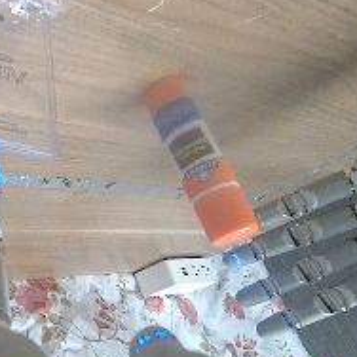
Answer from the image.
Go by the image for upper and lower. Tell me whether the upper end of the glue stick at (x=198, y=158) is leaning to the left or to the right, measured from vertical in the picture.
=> To the left
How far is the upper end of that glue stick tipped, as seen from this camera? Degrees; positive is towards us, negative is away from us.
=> -19
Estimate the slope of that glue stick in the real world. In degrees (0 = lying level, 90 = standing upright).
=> 89 degrees
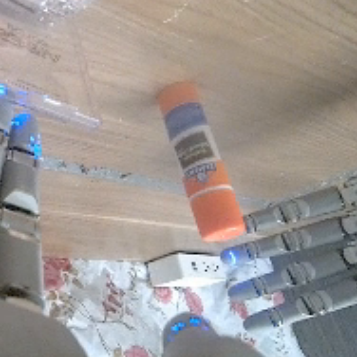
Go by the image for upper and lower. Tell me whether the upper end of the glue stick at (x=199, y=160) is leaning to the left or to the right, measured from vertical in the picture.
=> To the left
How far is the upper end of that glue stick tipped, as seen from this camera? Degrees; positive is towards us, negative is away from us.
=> -20
